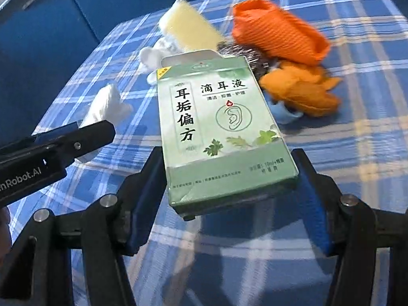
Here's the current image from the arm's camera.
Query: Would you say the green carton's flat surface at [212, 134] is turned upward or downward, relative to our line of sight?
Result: Up
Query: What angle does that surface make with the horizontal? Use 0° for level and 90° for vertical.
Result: 18°
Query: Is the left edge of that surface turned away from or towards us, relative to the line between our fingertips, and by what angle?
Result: Away by 1°
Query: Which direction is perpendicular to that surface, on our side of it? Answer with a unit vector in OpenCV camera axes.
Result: [-0.10, -0.46, -0.88]
